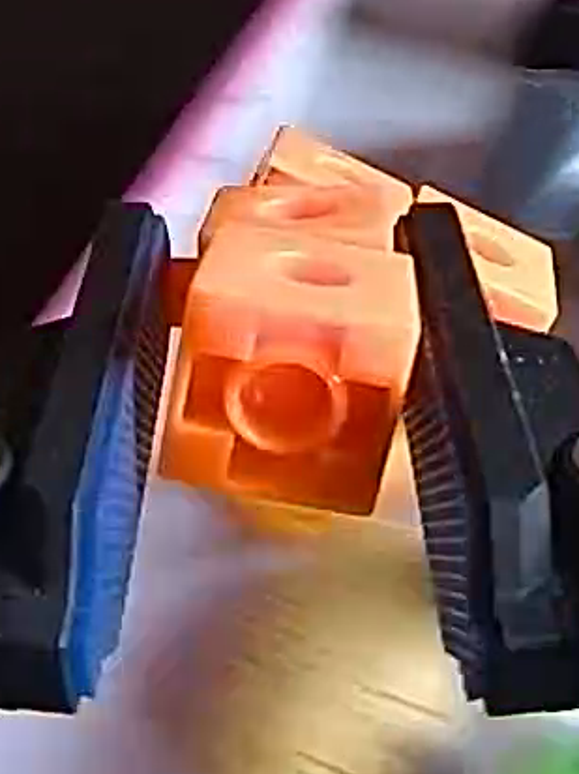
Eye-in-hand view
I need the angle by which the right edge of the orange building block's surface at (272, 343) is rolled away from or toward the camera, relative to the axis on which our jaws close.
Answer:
toward the camera by 9°
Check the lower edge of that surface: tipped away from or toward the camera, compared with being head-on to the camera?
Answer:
away from the camera
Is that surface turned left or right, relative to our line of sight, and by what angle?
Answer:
left by 10°
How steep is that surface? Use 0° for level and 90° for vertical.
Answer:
58°
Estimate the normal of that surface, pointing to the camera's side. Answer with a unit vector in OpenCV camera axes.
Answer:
x=-0.14, y=0.41, z=-0.90
